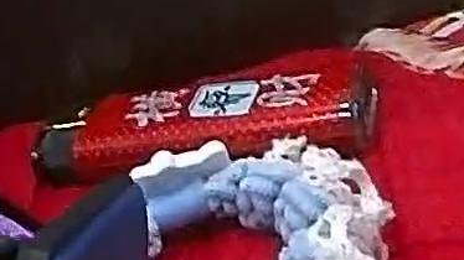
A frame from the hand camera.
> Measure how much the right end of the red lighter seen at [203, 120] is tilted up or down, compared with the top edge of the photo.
up by 11 deg
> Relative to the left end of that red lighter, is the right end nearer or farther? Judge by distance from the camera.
nearer
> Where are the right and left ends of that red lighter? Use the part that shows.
[374, 84] and [31, 153]
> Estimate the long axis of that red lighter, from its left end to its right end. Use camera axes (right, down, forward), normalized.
x=0.93, y=-0.19, z=-0.31
